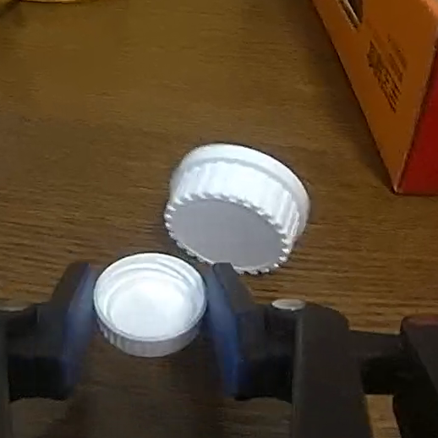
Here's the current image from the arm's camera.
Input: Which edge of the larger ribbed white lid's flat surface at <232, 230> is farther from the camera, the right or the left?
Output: the left edge
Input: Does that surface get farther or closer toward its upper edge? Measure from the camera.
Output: closer
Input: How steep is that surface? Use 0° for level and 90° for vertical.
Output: 82 degrees
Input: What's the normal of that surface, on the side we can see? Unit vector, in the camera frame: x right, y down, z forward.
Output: x=-0.28, y=0.72, z=-0.63
